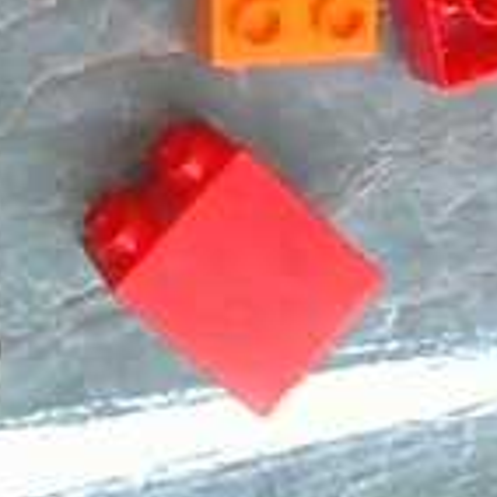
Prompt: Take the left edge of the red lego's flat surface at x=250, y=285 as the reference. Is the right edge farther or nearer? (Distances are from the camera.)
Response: Farther

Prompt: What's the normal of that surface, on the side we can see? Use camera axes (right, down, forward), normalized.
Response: (0.27, 0.25, -0.93)

